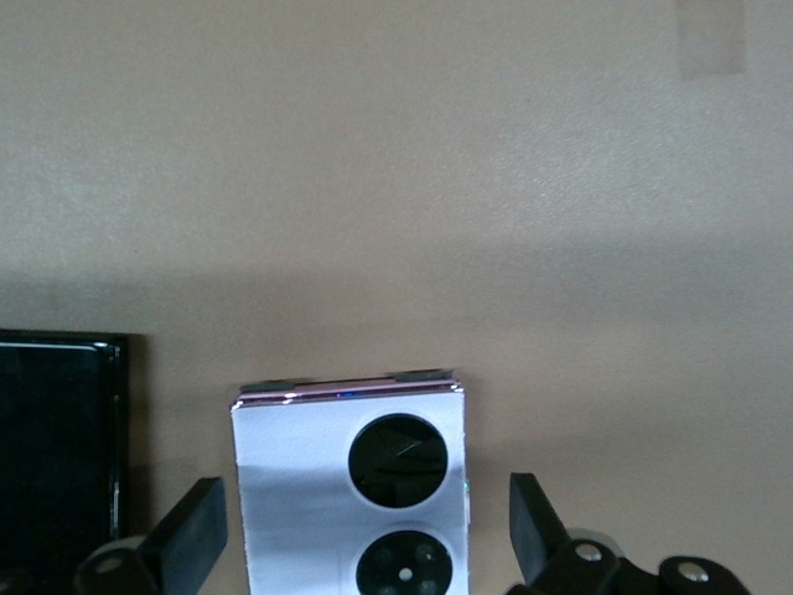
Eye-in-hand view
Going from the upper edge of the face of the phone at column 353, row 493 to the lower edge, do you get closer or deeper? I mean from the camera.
Deeper.
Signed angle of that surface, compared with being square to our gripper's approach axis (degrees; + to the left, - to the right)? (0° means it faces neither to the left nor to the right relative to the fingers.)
-5
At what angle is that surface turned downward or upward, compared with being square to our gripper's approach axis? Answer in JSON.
{"direction": "down", "degrees": 1}
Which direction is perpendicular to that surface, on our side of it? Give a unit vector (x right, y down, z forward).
x=0.07, y=0.09, z=-0.99
